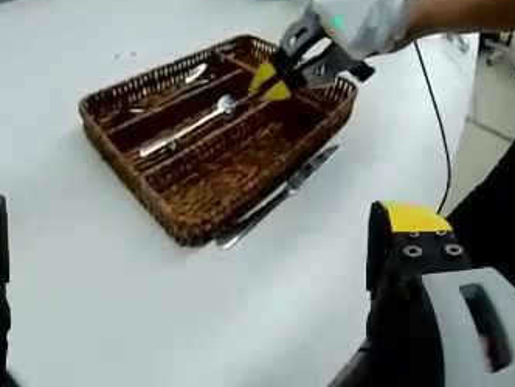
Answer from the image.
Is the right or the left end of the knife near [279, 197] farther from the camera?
Right.
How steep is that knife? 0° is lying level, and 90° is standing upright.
0 deg.
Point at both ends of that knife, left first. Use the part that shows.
[219, 246] and [335, 143]
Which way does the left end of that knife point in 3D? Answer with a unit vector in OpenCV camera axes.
x=-0.65, y=0.54, z=-0.53
